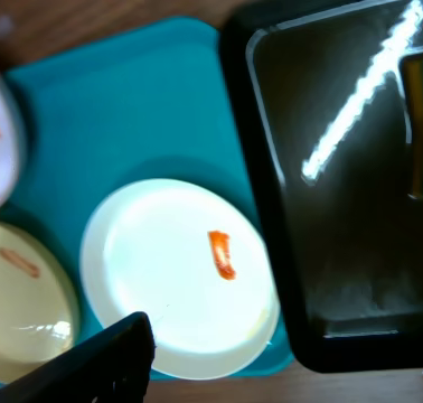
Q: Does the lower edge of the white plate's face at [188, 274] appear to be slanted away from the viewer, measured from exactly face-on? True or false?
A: true
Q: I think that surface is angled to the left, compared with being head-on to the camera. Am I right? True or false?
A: true
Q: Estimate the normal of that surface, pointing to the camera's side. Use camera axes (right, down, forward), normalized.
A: (-0.42, 0.24, -0.87)
